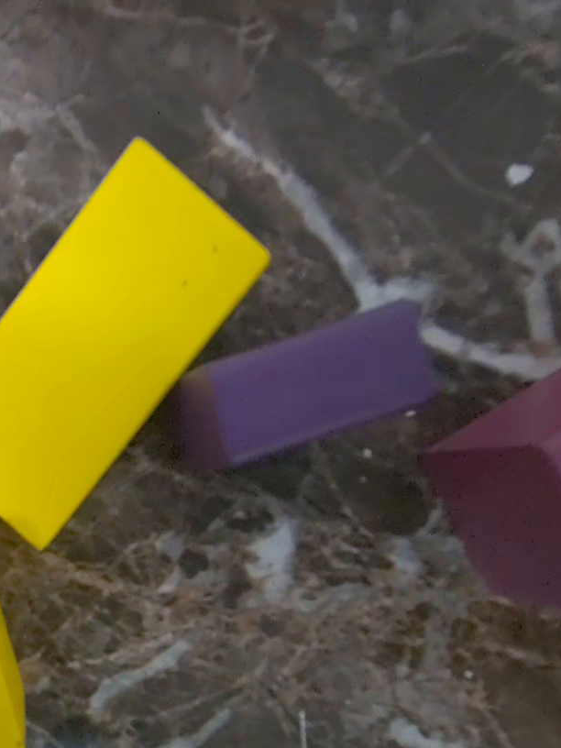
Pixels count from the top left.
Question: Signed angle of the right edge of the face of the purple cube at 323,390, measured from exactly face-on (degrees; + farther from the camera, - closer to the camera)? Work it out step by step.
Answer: Normal (right, down, forward): [0.35, -0.14, -0.93]
Result: 24

